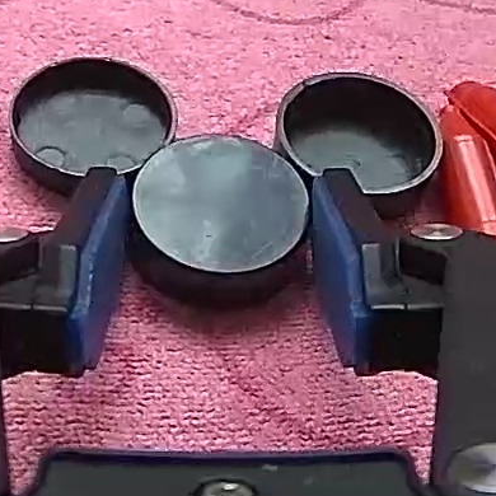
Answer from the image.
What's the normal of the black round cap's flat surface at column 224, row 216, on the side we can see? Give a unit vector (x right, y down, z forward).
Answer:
x=0.12, y=-0.55, z=-0.82
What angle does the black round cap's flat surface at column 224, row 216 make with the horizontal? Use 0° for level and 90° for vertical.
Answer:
3 deg
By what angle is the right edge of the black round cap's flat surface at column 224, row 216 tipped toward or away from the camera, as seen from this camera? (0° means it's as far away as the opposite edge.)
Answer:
7 deg away
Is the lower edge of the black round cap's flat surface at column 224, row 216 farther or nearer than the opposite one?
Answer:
nearer
